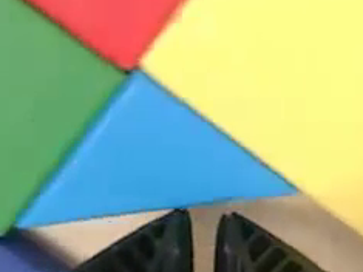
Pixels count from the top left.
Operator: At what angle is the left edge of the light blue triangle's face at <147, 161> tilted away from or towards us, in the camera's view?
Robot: 0°.
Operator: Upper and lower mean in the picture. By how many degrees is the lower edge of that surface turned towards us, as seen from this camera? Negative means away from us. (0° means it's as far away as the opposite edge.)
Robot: -23
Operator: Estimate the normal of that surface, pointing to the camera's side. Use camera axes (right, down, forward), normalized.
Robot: (0.05, 0.35, -0.94)
